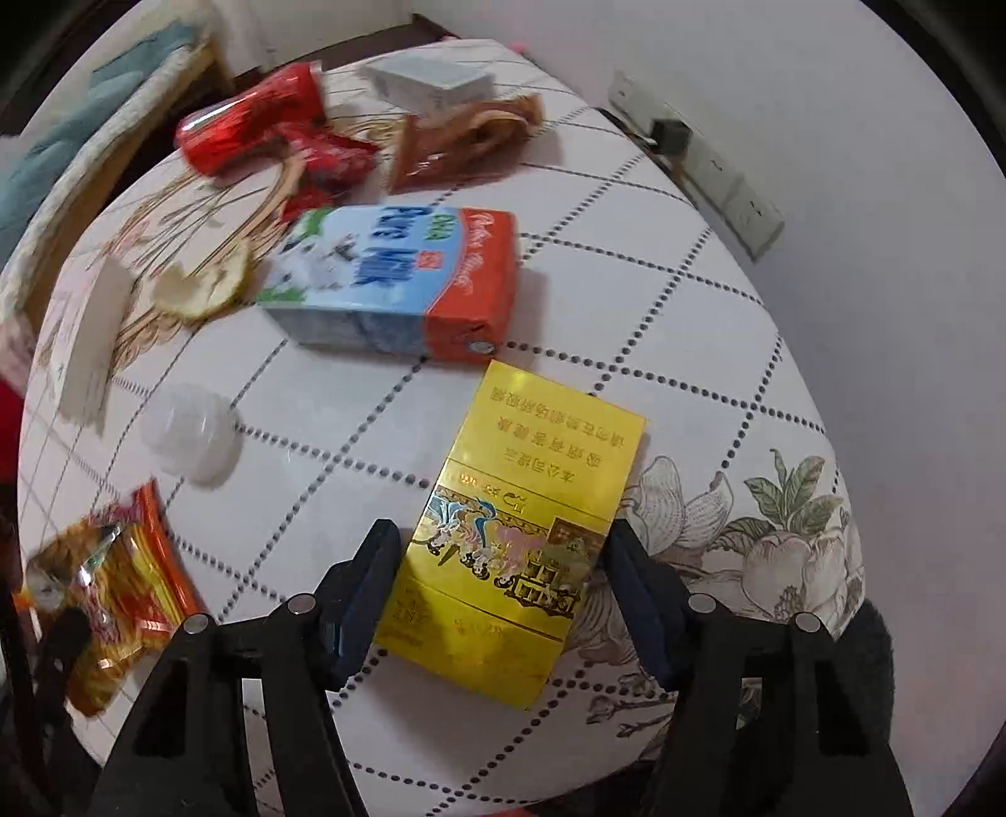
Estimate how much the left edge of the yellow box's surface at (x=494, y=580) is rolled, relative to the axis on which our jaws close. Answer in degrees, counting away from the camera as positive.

2

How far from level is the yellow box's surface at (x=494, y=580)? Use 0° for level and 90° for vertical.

2 deg.

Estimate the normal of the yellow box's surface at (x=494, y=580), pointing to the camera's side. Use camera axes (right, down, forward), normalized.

x=-0.01, y=-0.30, z=-0.95

